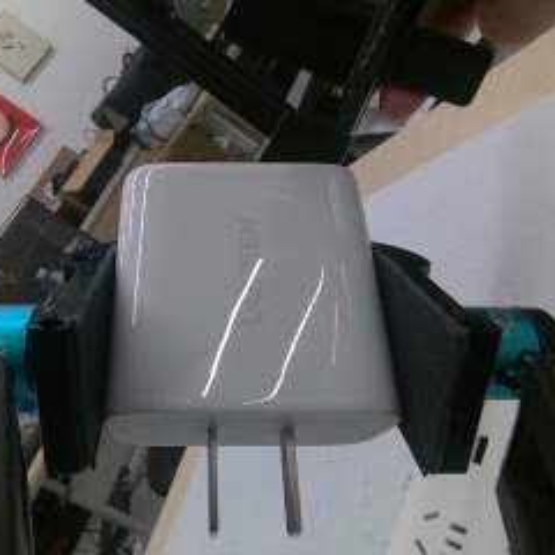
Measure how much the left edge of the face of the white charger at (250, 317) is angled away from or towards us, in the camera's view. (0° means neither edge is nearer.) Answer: Towards by 6 deg.
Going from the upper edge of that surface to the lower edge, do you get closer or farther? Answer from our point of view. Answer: Closer.
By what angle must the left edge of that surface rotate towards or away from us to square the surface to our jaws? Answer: 0 deg.
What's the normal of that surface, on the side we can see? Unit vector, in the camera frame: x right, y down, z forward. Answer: x=0.14, y=-0.47, z=-0.87
